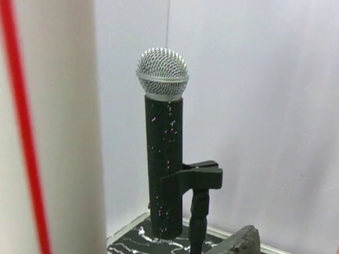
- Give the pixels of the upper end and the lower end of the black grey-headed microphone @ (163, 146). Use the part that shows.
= (162, 47) and (164, 239)
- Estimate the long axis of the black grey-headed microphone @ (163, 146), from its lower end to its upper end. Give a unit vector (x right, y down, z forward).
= [0.03, -0.95, -0.31]
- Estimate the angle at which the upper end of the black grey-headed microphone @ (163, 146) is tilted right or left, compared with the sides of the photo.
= 1 degree left
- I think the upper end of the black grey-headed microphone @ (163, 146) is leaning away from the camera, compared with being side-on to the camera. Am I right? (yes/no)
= No
